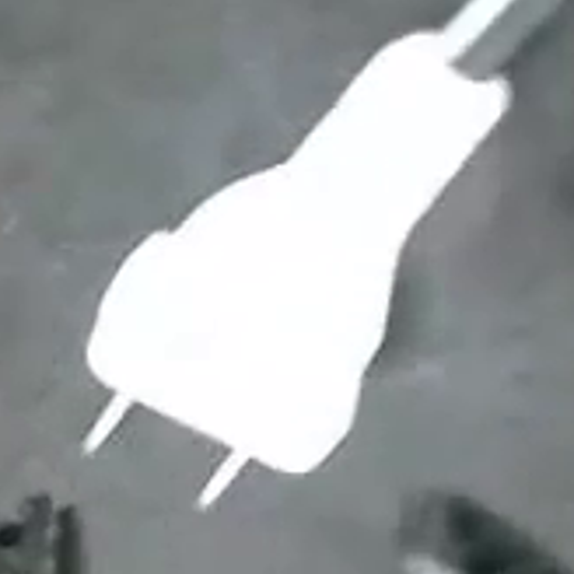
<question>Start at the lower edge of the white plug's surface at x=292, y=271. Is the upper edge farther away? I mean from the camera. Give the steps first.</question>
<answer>Normal (right, down, forward): (-0.13, 0.64, -0.76)
Result: no</answer>
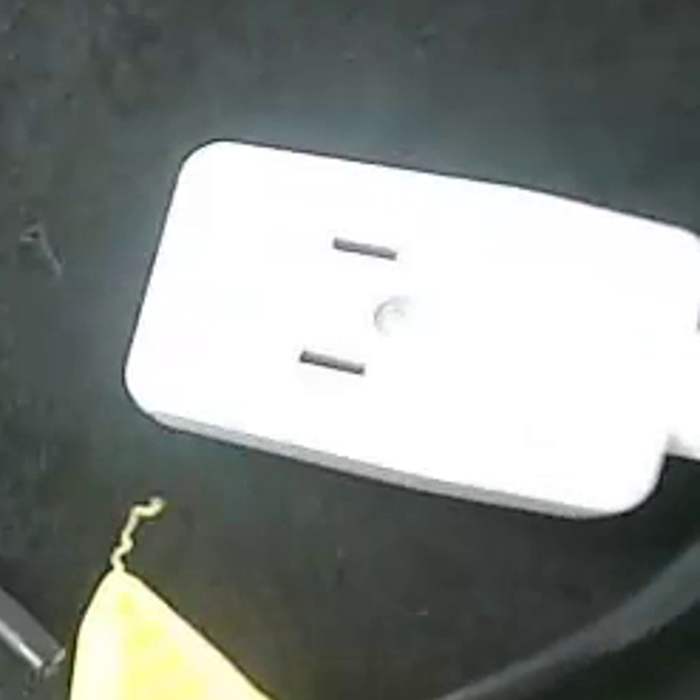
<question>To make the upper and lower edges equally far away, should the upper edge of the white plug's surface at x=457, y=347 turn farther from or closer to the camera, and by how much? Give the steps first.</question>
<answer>Normal (right, down, forward): (0.08, -0.11, -0.99)
Result: turn it closer to the camera by 6 degrees</answer>
